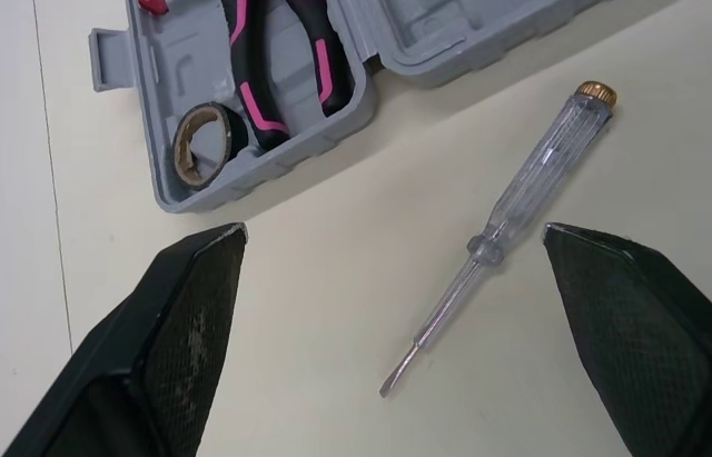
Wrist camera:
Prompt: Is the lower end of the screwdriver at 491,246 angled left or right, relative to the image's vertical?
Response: left

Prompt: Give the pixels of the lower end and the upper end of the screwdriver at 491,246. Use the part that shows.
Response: 381,395 and 606,86

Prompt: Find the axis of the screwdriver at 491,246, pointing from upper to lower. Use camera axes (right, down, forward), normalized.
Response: [-0.55, 0.81, 0.20]

